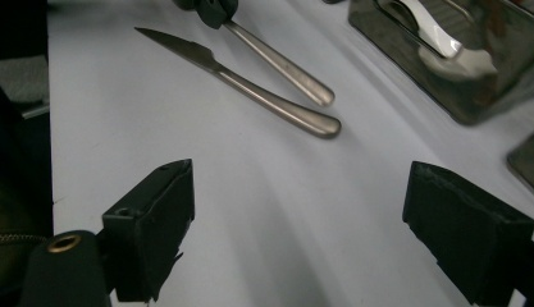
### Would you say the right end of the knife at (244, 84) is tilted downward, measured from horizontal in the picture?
Yep

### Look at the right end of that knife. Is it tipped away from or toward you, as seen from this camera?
Toward

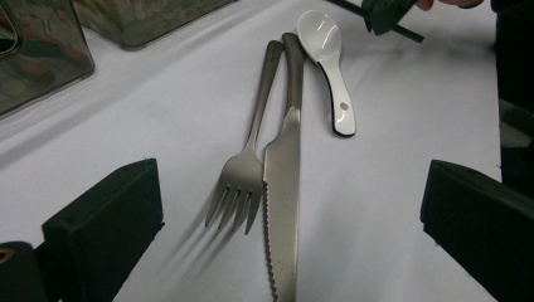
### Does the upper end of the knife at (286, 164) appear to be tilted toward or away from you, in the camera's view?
Away

